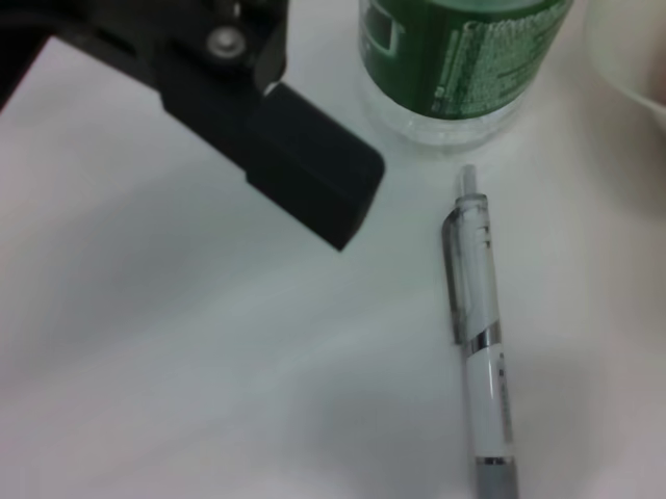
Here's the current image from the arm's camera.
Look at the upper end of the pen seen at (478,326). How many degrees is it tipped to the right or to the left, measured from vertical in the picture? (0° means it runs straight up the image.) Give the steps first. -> Ends: upper (460,166); lower (499,498)
Result: Left by 7 degrees
